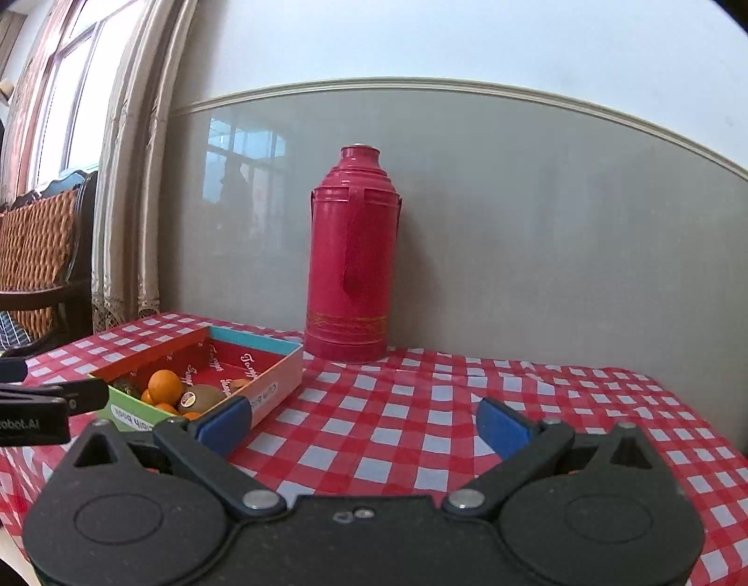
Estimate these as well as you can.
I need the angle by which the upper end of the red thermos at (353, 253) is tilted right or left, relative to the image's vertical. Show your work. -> Ends: upper (359, 144); lower (348, 362)
Result: 3° right
